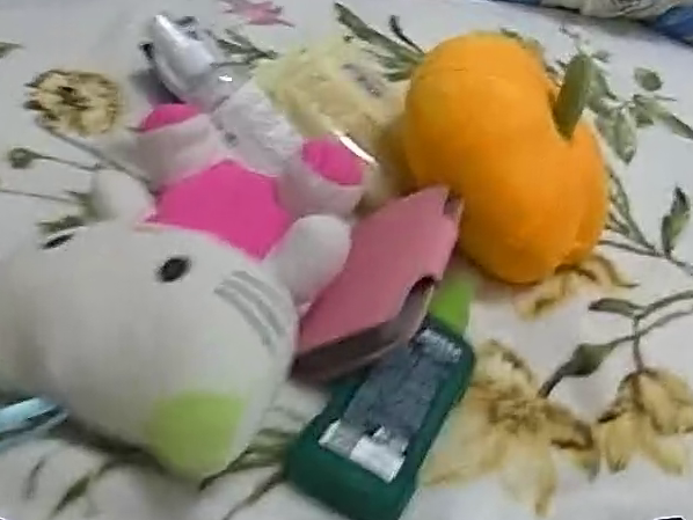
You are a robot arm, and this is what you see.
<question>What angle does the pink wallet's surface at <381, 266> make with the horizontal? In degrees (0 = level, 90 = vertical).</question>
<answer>44 degrees</answer>
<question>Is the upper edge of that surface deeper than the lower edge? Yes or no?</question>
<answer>yes</answer>
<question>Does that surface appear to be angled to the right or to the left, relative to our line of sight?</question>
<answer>left</answer>
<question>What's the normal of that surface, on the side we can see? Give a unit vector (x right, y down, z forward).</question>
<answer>[-0.51, -0.73, -0.45]</answer>
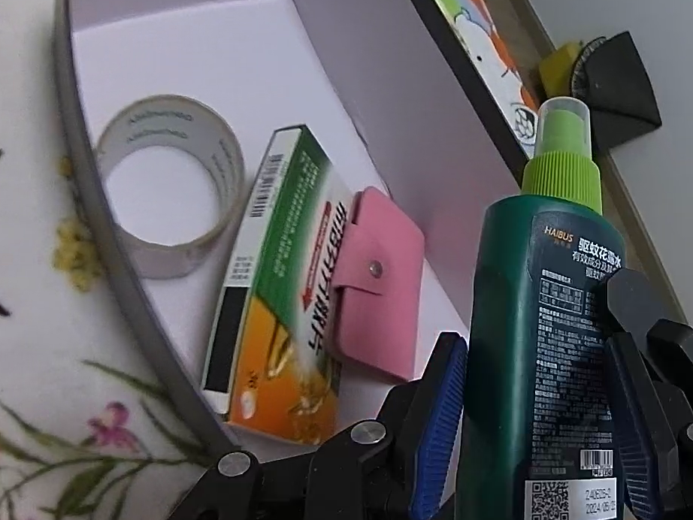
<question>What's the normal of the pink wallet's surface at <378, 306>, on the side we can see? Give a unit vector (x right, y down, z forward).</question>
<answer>[0.68, -0.18, -0.71]</answer>
